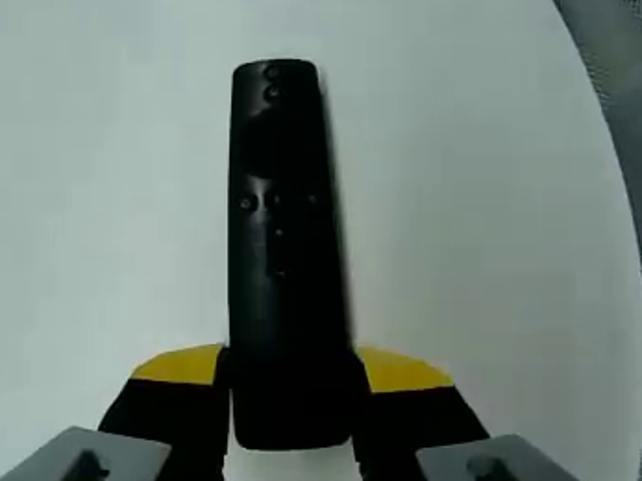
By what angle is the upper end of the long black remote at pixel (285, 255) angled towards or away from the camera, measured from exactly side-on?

away from the camera by 18 deg

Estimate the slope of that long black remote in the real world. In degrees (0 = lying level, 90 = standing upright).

1 deg

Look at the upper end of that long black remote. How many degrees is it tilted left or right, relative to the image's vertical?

left by 4 deg

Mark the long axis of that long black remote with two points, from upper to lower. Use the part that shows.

(274, 60) and (299, 449)

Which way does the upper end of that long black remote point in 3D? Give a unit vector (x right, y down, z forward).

[-0.09, -0.96, 0.26]

